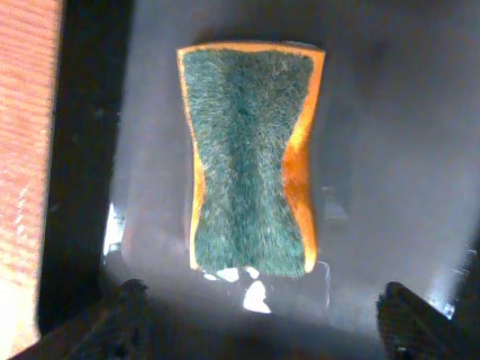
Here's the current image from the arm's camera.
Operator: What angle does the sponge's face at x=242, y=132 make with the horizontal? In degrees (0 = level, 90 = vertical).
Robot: 3°
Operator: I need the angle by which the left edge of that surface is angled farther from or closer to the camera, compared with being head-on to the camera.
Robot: farther by 5°
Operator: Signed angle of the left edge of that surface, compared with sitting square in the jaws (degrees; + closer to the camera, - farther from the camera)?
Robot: -1
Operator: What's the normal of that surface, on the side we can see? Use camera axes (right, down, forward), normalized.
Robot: (-0.09, 0.25, -0.97)
